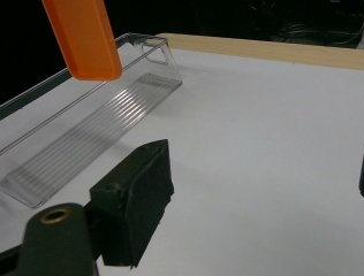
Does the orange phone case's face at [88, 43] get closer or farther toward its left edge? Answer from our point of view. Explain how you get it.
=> Normal (right, down, forward): [-0.59, 0.41, -0.70]
Result: farther
